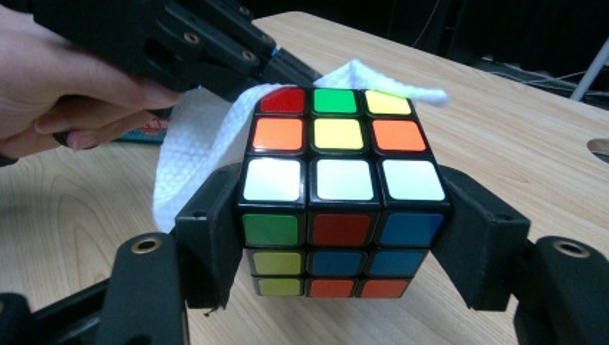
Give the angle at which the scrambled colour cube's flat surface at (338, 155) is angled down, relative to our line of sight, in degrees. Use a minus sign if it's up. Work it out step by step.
Normal (right, down, forward): [0.04, -0.62, -0.79]
Result: -41

